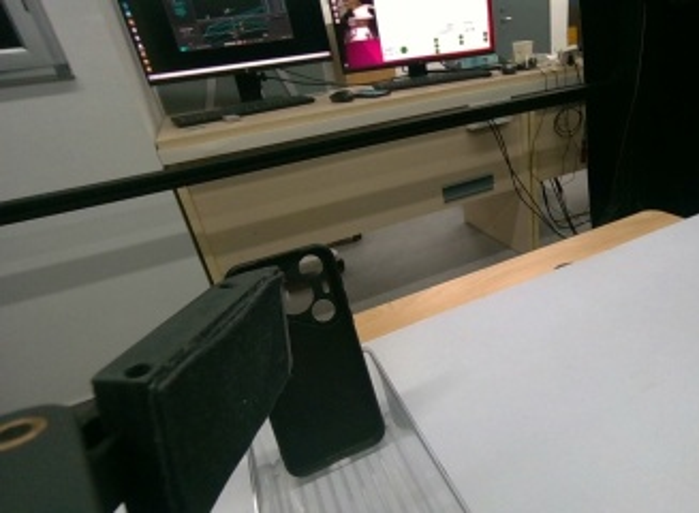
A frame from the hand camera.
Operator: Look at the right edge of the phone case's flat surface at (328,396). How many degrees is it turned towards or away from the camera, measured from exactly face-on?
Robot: 8 degrees away
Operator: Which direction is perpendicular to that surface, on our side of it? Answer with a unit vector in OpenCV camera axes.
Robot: x=0.17, y=0.01, z=-0.99
